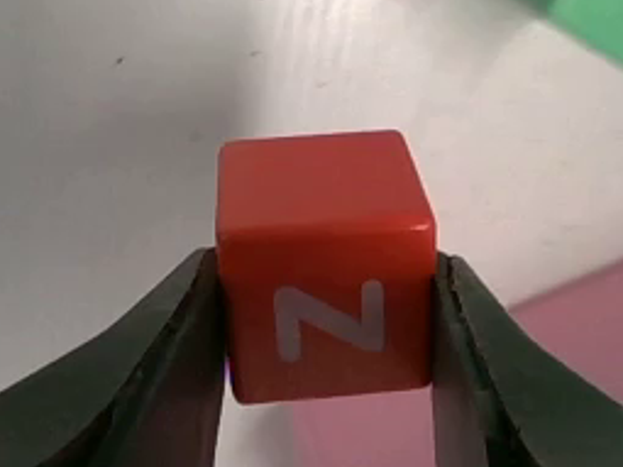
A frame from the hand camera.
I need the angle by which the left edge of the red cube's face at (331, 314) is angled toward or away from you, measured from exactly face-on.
4° toward
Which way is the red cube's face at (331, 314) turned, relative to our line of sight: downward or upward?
down
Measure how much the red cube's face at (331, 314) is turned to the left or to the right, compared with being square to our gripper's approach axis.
6° right
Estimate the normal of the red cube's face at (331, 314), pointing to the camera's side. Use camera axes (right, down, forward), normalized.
x=0.04, y=0.48, z=-0.88
